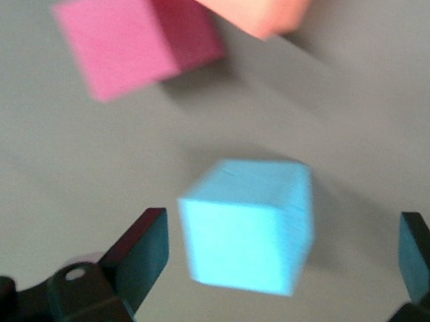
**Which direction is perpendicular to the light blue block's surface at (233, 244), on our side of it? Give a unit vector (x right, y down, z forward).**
(-0.44, 0.38, -0.81)

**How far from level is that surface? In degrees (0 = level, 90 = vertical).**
2 degrees

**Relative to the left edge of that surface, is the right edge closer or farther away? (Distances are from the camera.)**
closer

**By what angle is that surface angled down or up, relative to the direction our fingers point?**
7 degrees down

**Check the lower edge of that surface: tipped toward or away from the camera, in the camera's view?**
away from the camera

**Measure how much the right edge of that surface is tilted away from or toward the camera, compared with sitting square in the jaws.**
14 degrees toward the camera

